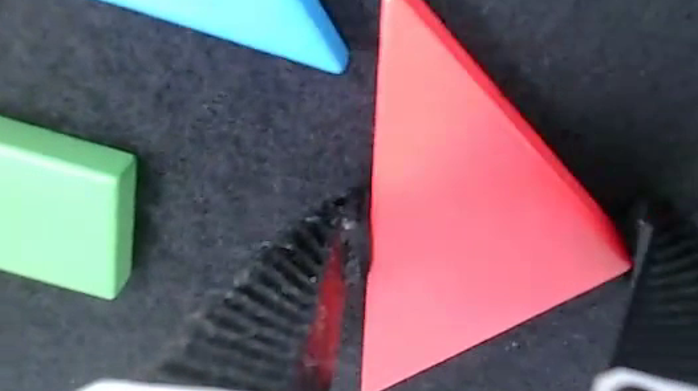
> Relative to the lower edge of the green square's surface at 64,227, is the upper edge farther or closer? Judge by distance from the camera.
Closer.
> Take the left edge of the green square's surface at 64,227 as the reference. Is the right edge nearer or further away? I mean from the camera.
Nearer.
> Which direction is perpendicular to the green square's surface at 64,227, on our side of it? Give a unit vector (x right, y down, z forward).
(-0.24, 0.62, -0.75)
